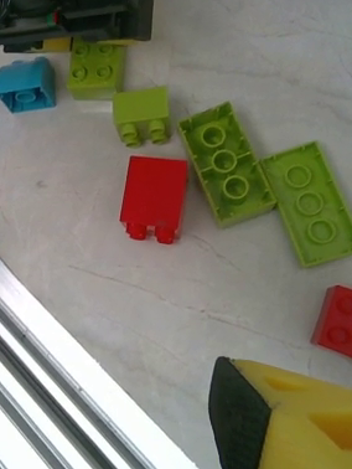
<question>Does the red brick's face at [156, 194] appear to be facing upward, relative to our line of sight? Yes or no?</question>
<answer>yes</answer>
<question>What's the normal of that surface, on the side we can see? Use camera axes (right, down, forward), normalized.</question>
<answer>(-0.05, -0.17, -0.98)</answer>
